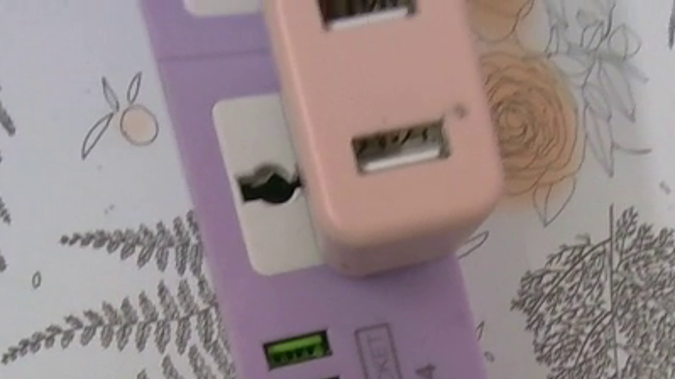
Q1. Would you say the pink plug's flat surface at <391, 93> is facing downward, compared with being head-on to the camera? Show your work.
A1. Normal (right, down, forward): x=-0.02, y=-0.21, z=-0.98
Result: No

